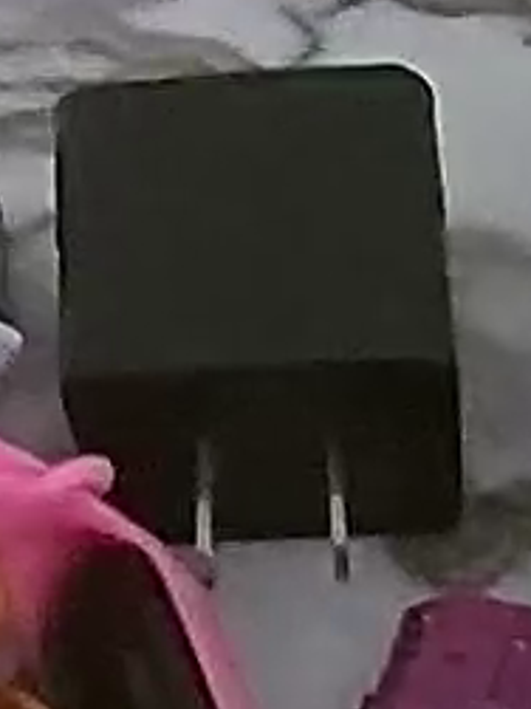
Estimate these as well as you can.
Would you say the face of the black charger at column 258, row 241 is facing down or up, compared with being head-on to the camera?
Up
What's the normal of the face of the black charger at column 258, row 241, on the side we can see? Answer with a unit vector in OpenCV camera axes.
x=-0.07, y=-0.71, z=-0.70
